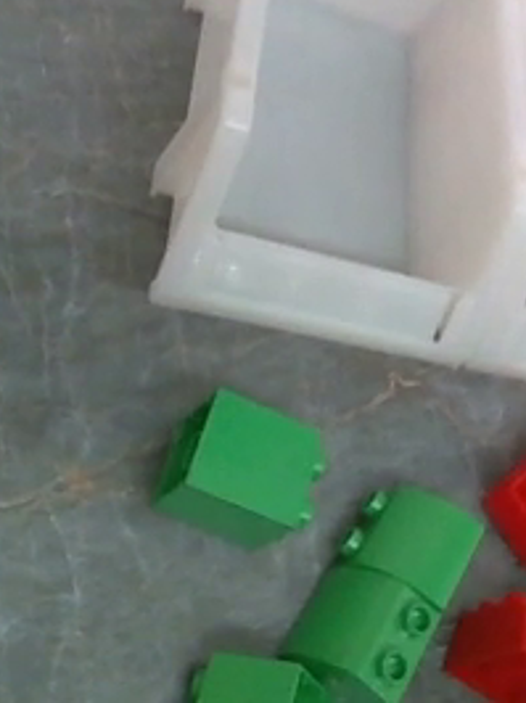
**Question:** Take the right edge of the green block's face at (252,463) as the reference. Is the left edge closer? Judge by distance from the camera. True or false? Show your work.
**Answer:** Normal (right, down, forward): x=0.37, y=-0.30, z=-0.88
Result: True.

